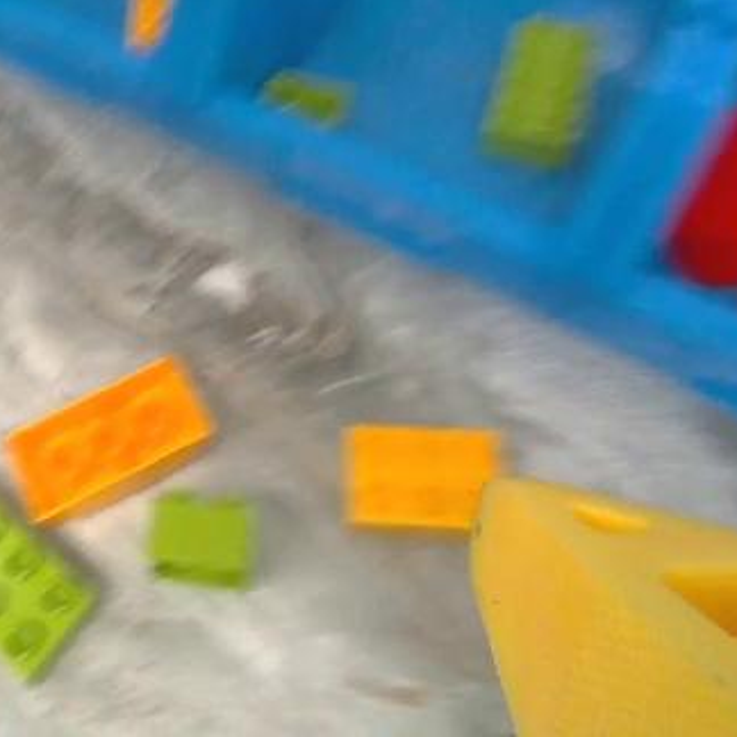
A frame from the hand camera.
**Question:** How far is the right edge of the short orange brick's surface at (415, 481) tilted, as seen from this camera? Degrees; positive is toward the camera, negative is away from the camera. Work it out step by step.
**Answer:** Normal (right, down, forward): [0.08, -0.36, -0.93]
Result: -7

